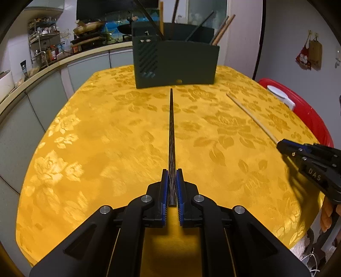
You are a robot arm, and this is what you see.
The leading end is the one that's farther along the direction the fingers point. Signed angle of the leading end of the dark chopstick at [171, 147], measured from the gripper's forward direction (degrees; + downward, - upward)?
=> -29
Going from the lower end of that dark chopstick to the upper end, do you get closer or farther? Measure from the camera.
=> Farther.
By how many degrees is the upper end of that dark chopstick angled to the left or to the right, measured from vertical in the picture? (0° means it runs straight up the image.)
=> 0°.
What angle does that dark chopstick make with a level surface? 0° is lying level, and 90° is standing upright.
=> 1°.
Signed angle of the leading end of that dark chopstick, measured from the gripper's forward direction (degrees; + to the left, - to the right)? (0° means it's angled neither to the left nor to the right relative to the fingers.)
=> -1
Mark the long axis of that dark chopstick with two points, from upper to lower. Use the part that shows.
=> [171, 88] and [172, 207]
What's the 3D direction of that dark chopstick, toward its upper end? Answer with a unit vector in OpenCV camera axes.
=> [0.00, -0.69, 0.72]
